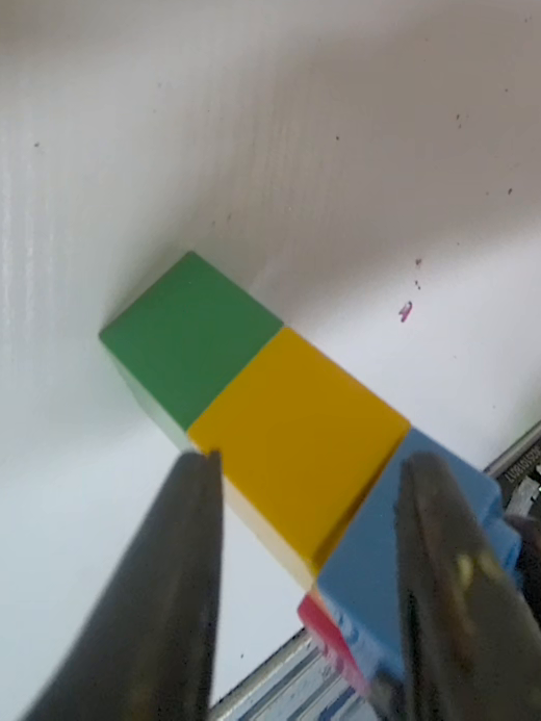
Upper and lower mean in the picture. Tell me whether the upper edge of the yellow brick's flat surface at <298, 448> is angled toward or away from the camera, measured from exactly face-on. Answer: Away from the camera
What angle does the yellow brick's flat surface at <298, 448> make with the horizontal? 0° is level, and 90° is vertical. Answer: 85 degrees
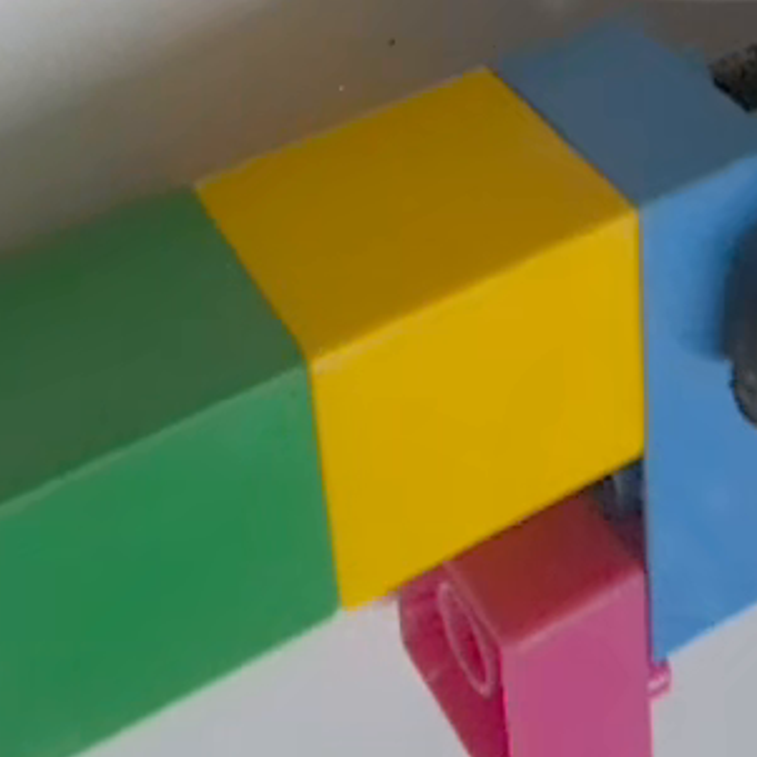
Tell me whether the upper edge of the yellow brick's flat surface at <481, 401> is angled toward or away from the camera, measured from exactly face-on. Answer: Toward the camera
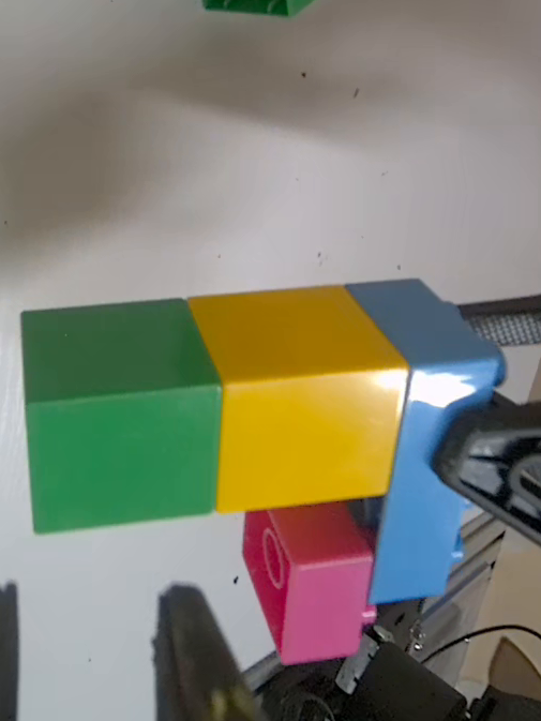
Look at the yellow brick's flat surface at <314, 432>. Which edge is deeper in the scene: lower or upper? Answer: The lower edge
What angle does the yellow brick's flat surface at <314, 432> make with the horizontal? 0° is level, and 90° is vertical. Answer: 29 degrees
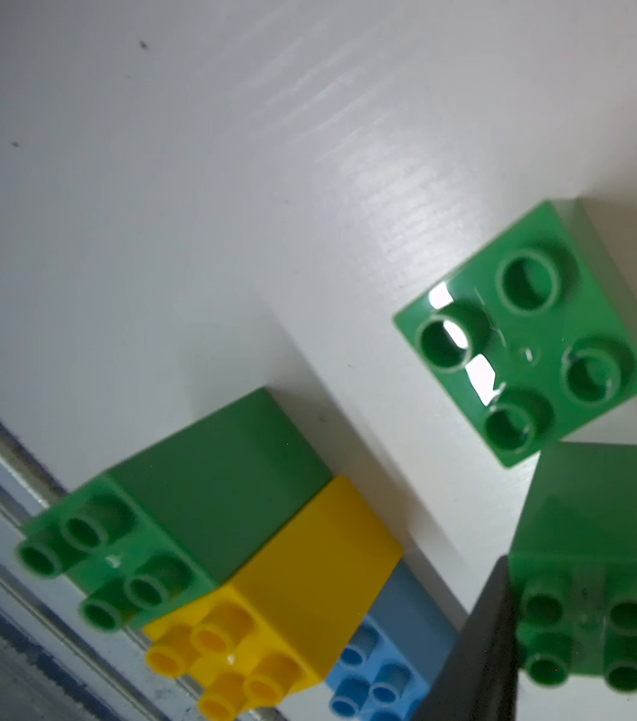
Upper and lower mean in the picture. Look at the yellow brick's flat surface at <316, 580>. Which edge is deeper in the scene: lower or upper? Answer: The upper edge
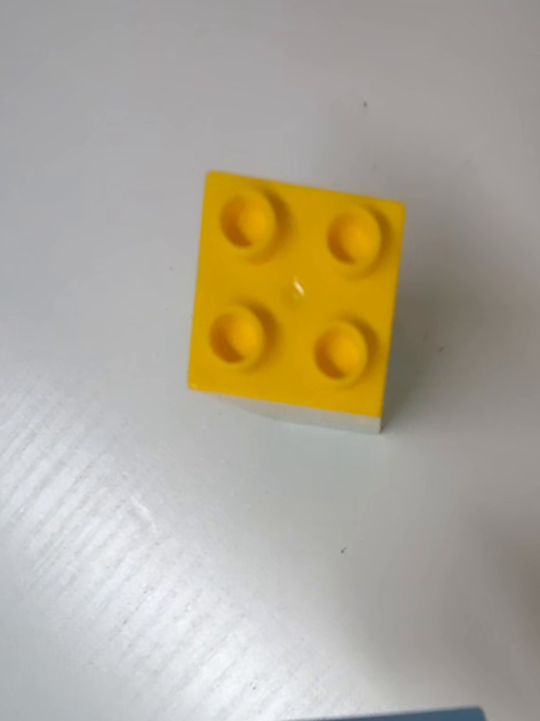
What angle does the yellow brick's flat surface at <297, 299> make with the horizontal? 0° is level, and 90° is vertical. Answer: 3 degrees
